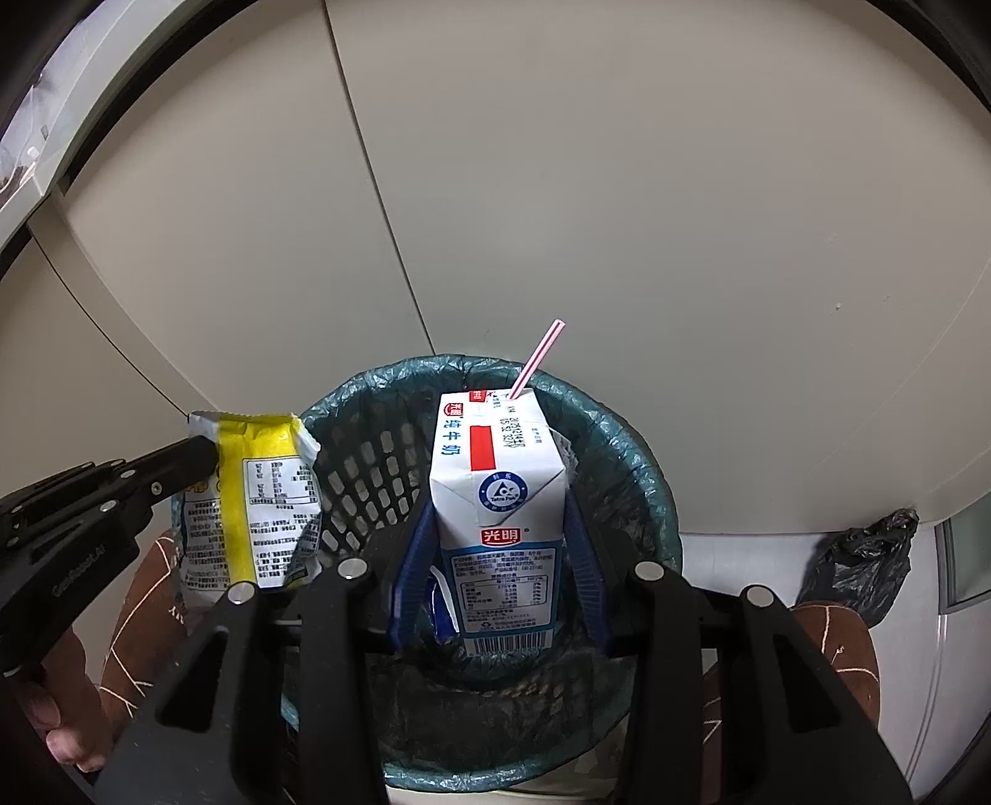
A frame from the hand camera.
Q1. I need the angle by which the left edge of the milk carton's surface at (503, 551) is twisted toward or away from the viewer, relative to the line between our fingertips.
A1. toward the viewer by 6°

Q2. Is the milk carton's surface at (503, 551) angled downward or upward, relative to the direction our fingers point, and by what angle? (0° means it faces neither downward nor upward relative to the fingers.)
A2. downward by 9°

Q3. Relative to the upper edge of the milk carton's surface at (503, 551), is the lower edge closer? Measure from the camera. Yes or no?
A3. no

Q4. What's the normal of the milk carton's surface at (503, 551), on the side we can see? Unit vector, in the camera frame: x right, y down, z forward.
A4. x=0.09, y=0.40, z=-0.91

